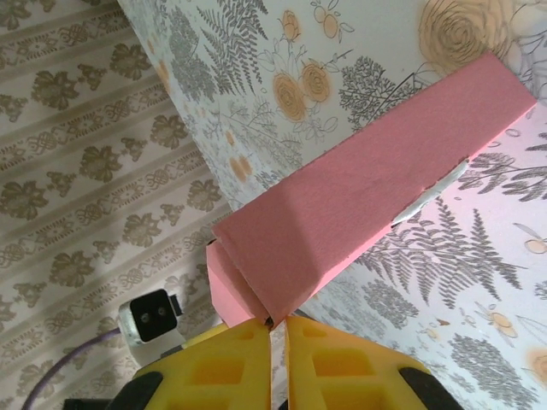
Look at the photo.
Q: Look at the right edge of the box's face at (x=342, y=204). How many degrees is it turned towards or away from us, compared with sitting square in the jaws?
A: 8° away
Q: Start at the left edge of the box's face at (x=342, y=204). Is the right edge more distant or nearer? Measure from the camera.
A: More distant
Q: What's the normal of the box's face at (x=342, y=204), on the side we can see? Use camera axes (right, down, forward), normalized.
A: x=0.12, y=-0.31, z=-0.94
